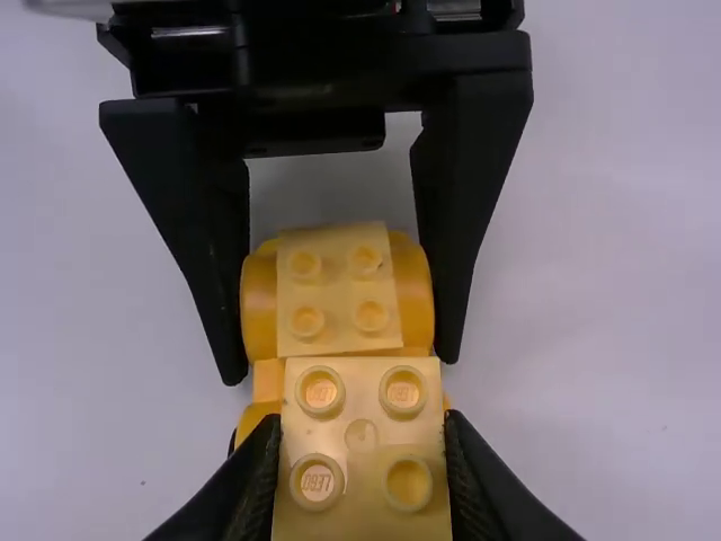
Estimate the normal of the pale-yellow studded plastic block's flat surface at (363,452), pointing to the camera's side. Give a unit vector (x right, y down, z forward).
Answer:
[-0.04, -0.58, -0.82]
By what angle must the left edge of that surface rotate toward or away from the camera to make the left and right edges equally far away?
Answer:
turn it toward the camera by 2°
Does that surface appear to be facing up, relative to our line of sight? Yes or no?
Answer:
yes
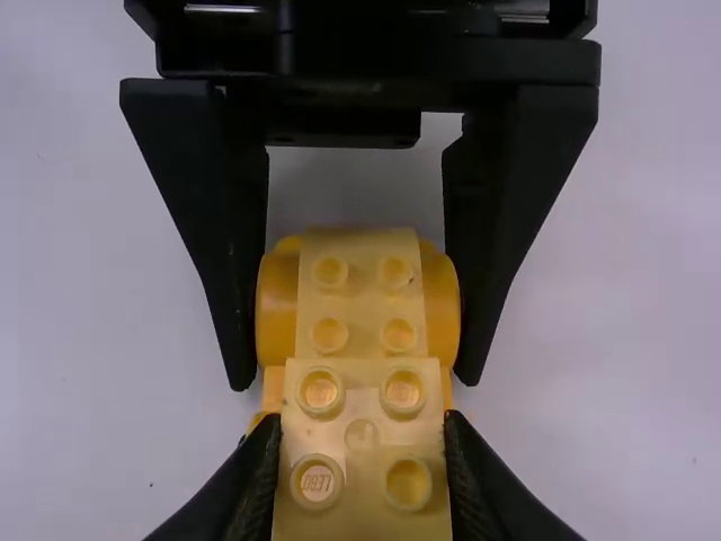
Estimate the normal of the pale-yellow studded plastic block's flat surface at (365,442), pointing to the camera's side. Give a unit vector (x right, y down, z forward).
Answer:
[0.00, -0.49, -0.87]
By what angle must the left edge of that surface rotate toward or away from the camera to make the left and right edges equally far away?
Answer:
0°
